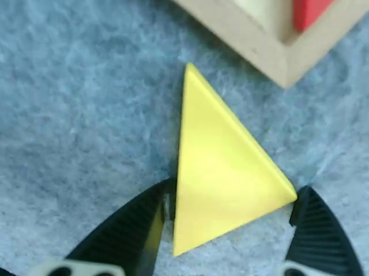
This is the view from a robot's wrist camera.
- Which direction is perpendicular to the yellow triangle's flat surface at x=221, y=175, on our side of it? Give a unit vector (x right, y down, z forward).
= (-0.06, 0.48, -0.88)
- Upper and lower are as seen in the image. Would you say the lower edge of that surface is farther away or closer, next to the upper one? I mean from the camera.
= Farther away
